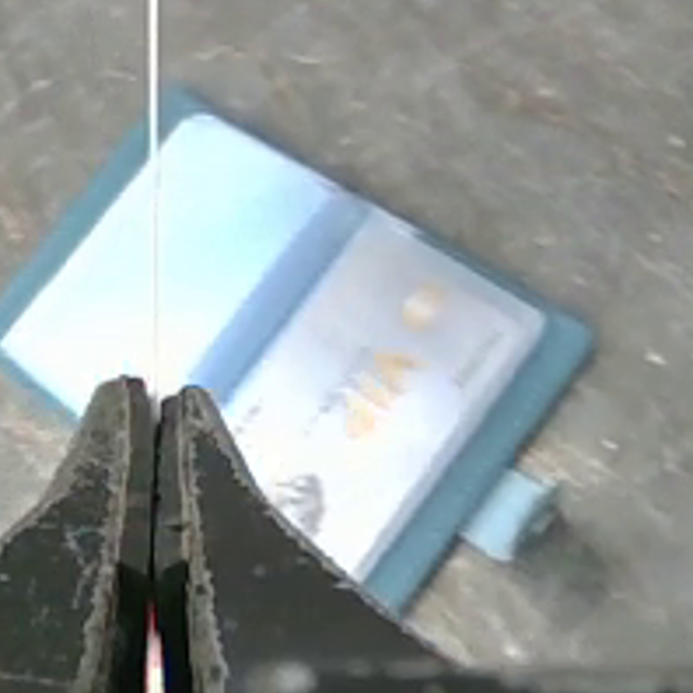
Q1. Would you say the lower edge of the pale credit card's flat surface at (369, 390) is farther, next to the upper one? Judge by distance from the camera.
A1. No

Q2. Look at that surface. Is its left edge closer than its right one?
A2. No

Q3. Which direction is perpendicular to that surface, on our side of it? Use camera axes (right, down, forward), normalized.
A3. [-0.24, -0.34, -0.91]

